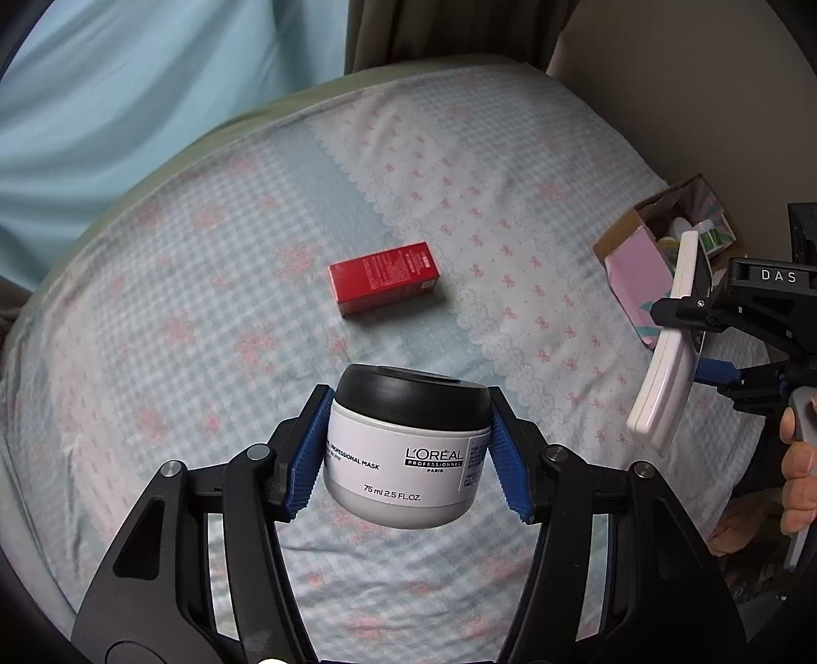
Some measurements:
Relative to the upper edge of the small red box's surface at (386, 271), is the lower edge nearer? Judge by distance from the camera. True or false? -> True
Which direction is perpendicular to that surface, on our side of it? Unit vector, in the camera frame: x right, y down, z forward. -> x=0.11, y=-0.26, z=-0.96
